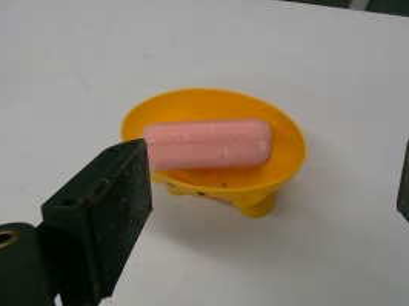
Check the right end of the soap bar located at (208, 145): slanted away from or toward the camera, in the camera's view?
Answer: Toward the camera.
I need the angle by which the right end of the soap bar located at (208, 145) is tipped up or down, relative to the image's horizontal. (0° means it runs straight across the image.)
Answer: Up by 3°.
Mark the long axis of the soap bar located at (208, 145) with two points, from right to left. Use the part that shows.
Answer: (271, 142) and (142, 147)
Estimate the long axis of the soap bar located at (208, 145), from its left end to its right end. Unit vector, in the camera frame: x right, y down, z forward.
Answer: (0.98, -0.04, -0.18)
